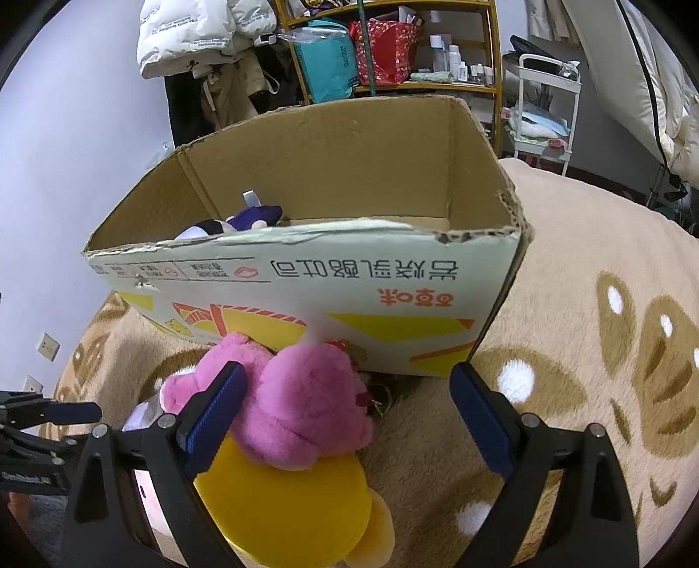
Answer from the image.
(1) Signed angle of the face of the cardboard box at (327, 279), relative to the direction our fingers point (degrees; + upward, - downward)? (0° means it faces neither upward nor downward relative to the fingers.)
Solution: -41
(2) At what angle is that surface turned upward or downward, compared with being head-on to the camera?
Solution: Downward by 55°.
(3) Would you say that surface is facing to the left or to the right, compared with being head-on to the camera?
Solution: To the left.
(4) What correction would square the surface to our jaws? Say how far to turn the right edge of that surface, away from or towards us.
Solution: Turn it away from us by 9°.
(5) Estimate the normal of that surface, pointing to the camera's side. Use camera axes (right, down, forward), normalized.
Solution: (-0.16, 0.81, -0.57)
